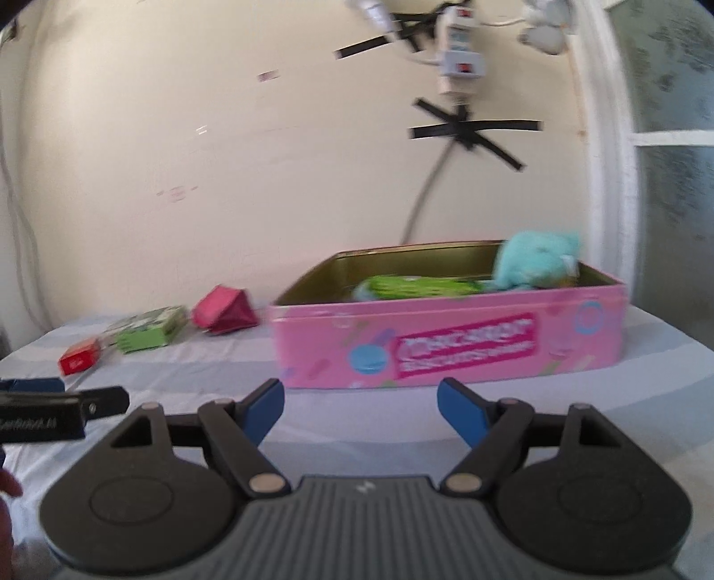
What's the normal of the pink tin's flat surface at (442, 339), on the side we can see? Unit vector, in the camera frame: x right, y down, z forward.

x=-0.14, y=0.26, z=-0.95

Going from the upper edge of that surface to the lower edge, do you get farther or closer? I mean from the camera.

Farther.

